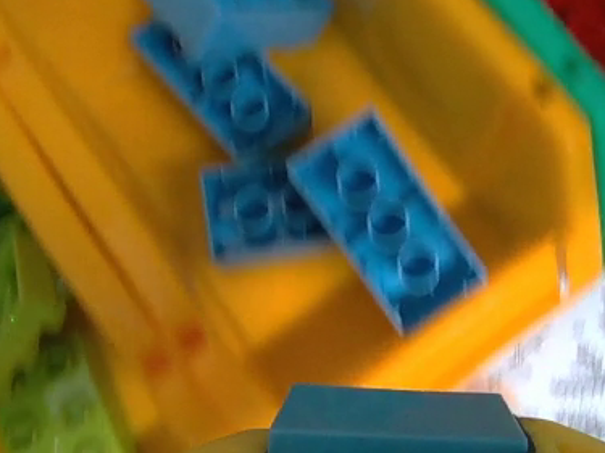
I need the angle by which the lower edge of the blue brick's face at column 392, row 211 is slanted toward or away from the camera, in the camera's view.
away from the camera by 2°
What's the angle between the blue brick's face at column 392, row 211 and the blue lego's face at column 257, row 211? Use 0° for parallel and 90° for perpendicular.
15°
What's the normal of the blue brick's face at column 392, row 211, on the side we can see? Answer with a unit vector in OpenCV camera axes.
[-0.04, 0.06, -1.00]
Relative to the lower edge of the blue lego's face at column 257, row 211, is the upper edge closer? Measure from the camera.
no
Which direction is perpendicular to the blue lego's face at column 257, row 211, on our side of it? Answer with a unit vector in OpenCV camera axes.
[-0.02, -0.21, -0.98]
